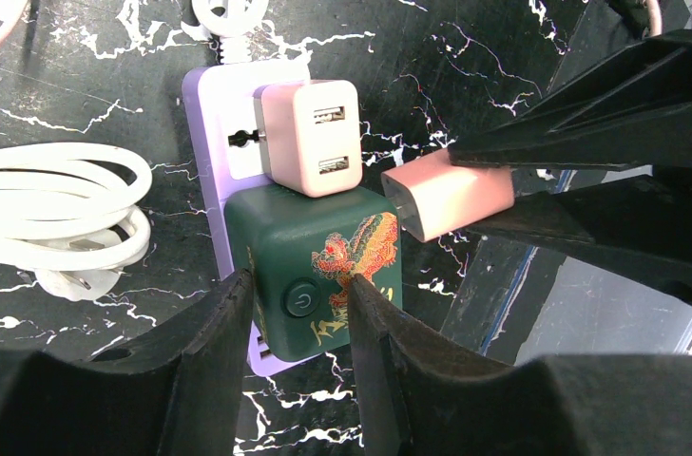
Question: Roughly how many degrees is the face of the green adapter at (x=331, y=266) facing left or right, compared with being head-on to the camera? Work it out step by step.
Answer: Normal (right, down, forward): x=0.46, y=0.27, z=-0.85
Result: 27 degrees right.

